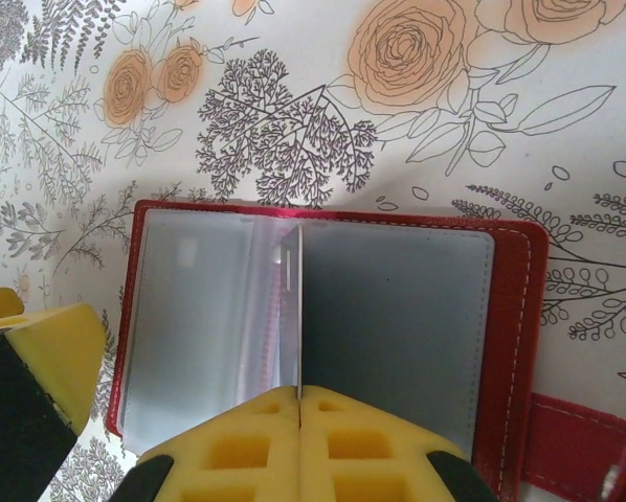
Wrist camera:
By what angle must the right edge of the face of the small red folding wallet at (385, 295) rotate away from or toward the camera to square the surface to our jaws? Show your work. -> Normal (right, down, forward): (-0.51, -0.07, -0.86)
Line between the fingertips: (1.00, -0.02, 0.05)
Result: turn it away from the camera by 33 degrees
